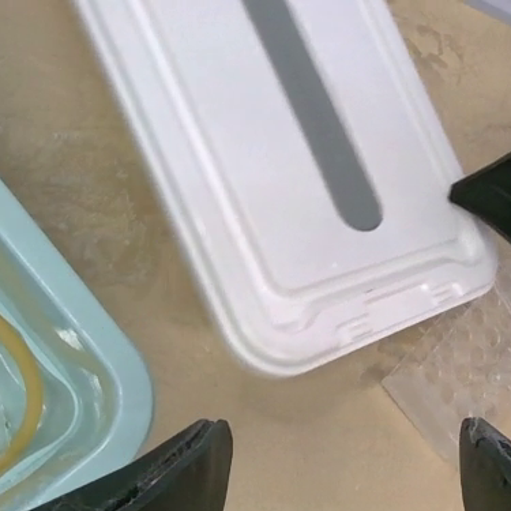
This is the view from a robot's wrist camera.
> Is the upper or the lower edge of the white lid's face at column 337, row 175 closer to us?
lower
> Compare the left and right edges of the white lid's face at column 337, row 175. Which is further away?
right
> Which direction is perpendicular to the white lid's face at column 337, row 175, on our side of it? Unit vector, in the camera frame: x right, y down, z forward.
[0.34, -0.39, -0.85]
